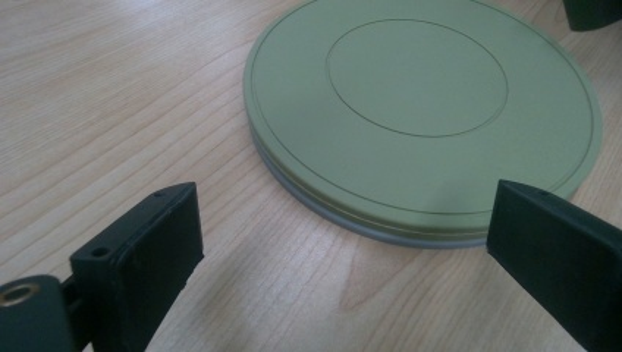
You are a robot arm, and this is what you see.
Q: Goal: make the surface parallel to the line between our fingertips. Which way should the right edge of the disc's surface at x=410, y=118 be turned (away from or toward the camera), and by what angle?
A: 0°.
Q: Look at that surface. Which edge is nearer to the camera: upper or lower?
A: Lower.
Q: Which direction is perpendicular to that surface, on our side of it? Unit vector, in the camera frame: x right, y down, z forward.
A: x=0.00, y=-0.50, z=-0.86
